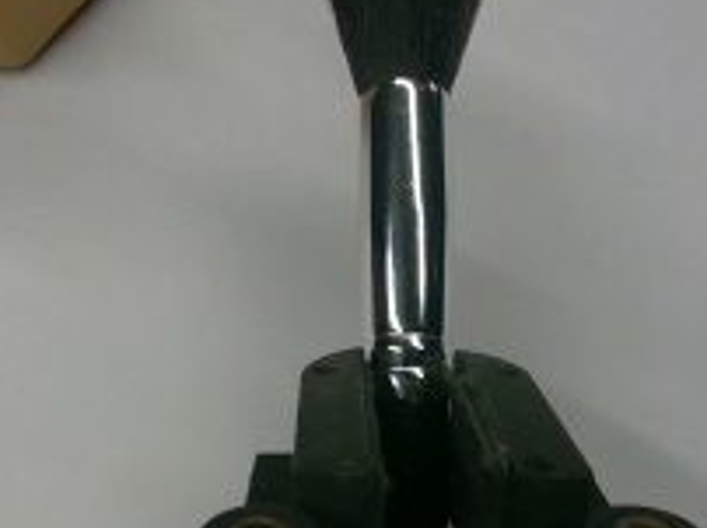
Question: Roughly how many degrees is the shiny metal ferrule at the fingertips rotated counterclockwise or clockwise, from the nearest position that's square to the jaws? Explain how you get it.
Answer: Ends: upper (400, 78); lower (412, 372)
Axis, lower to upper (right, down, forward): [-0.03, -0.98, 0.19]
Fingers: [-0.01, -0.17, 0.98]
Result: Counterclockwise by 2 deg

